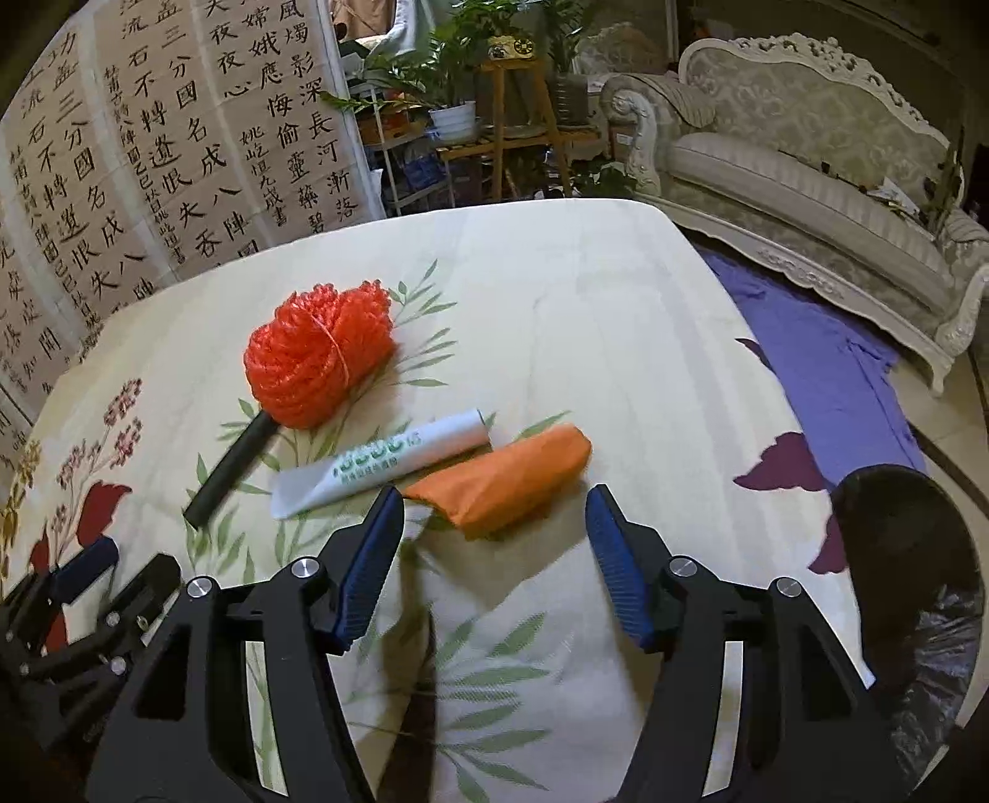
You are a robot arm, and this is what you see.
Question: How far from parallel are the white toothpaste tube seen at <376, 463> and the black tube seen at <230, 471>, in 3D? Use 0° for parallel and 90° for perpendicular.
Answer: 52°.

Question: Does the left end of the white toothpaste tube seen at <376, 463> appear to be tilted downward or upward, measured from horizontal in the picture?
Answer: Downward.

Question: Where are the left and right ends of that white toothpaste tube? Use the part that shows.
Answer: <267, 502> and <487, 422>

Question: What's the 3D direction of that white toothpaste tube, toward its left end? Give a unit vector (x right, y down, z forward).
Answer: x=-0.93, y=0.36, z=0.04

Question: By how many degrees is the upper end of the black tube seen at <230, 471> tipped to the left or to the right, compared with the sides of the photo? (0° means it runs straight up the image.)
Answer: To the right by 37°.

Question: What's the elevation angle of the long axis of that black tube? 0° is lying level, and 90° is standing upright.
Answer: 3°.

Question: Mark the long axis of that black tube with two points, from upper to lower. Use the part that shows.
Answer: <273, 417> and <190, 526>

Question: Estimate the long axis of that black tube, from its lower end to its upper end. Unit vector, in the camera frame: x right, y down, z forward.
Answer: x=0.42, y=-0.70, z=0.57

